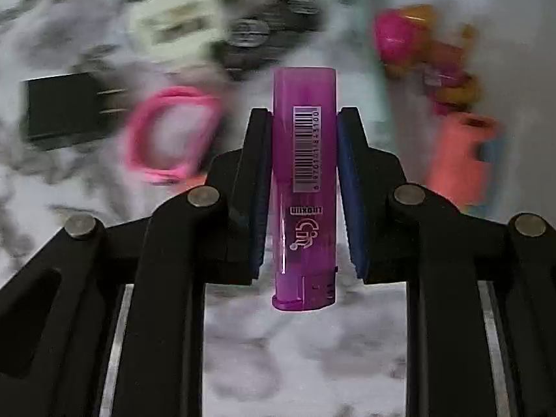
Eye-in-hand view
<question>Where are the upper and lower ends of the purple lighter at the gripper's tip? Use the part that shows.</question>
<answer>(306, 68) and (302, 311)</answer>
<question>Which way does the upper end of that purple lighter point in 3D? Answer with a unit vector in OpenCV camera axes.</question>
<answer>[0.02, -1.00, -0.10]</answer>
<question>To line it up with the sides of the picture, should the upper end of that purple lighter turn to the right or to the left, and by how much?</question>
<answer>Turn it left by 1°</answer>
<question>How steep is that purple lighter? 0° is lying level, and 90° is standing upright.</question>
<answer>6°</answer>
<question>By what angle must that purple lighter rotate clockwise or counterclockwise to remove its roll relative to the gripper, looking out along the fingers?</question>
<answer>Turn it CCW by 1°</answer>
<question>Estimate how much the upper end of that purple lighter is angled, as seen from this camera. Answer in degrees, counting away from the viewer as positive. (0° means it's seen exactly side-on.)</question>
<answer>-3</answer>
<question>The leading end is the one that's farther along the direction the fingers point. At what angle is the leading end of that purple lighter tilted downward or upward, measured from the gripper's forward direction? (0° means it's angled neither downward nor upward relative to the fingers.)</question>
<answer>Up by 53°</answer>
